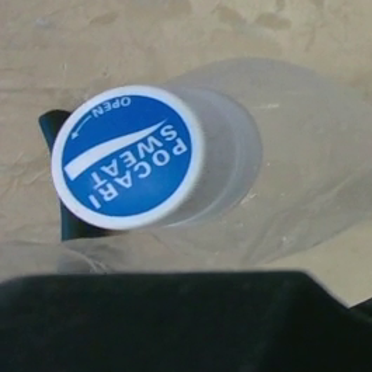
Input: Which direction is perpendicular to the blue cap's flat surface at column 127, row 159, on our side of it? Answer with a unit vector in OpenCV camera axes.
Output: x=-0.45, y=0.01, z=-0.90
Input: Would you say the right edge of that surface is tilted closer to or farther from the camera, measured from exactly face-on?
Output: Closer to the camera
